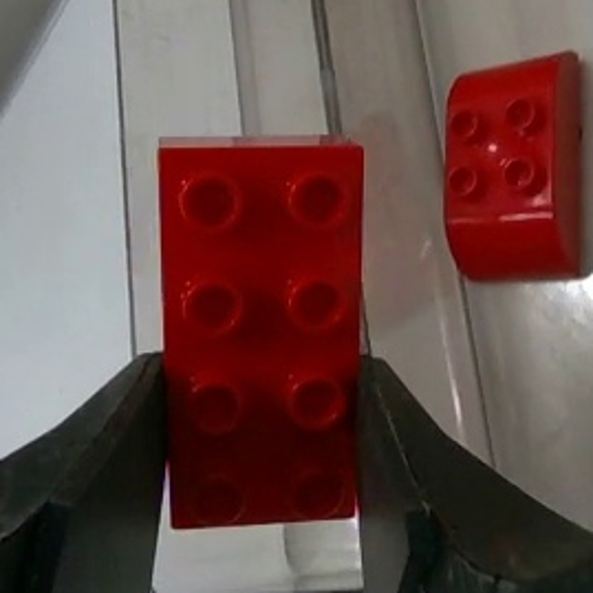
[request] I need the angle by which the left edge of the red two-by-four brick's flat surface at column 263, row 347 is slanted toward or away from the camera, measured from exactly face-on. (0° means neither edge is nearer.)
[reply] 2° toward
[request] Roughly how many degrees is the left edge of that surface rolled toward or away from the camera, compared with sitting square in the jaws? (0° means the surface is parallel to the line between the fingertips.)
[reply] 4° toward
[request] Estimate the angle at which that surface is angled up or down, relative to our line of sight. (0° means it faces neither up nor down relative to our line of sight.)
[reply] 15° down
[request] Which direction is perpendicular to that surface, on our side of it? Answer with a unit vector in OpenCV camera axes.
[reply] (0.06, 0.20, -0.98)
